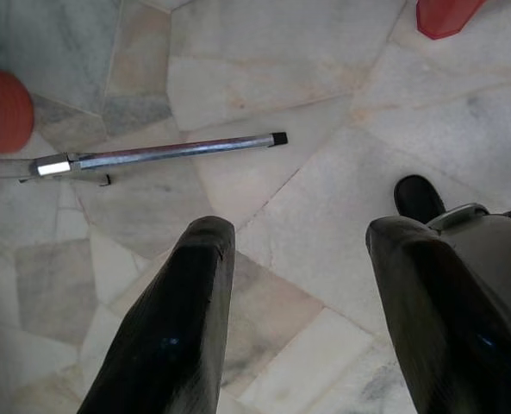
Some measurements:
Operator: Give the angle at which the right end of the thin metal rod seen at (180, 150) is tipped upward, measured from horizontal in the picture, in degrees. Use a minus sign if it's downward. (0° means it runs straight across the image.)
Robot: 7
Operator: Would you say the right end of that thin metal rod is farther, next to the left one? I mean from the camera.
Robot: Yes
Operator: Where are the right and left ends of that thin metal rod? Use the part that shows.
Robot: (275, 138) and (72, 164)
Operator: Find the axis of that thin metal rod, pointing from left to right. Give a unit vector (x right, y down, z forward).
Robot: [0.83, -0.21, 0.52]
